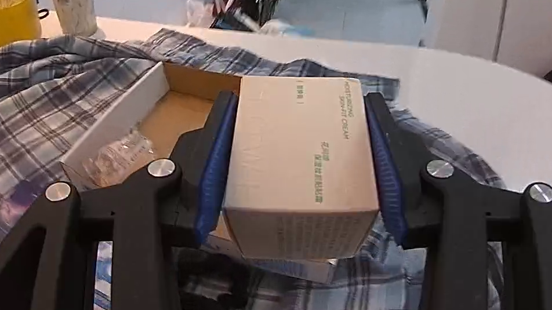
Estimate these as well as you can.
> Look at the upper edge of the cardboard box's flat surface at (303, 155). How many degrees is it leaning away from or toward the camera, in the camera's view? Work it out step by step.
Normal (right, down, forward): x=-0.02, y=-0.51, z=-0.86
Result: 31 degrees away
